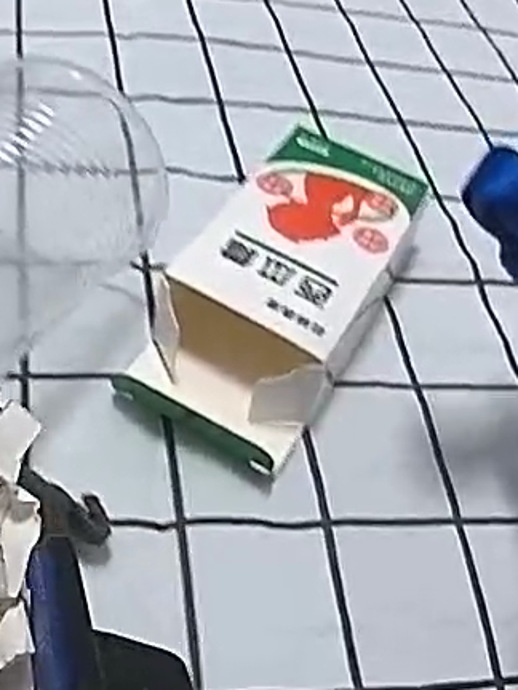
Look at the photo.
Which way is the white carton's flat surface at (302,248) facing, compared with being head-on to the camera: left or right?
right

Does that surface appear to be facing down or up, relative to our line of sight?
up

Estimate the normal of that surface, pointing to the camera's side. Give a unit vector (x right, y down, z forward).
x=0.25, y=-0.67, z=-0.70

